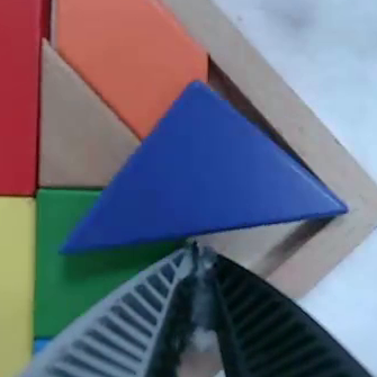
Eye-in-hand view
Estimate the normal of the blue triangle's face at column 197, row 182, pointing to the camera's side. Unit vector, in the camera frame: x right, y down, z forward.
x=0.01, y=0.00, z=-1.00
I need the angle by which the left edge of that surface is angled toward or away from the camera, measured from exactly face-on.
2° toward the camera
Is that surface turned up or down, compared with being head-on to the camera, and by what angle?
1° up
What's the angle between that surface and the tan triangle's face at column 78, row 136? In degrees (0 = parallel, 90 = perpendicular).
6°
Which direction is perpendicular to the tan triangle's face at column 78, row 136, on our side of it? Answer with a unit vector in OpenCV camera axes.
x=-0.03, y=0.09, z=-1.00
